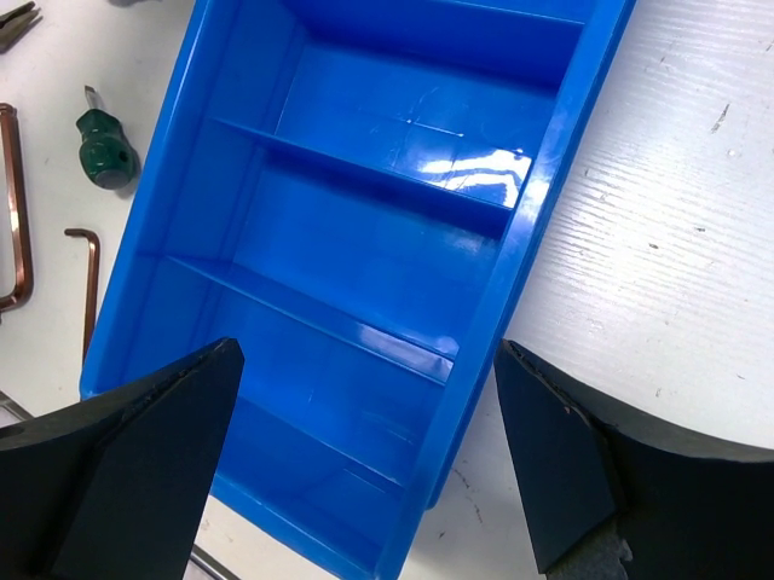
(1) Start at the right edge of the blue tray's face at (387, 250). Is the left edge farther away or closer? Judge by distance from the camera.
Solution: Farther away.
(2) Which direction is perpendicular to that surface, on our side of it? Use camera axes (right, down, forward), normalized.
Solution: x=-0.35, y=-0.03, z=-0.94
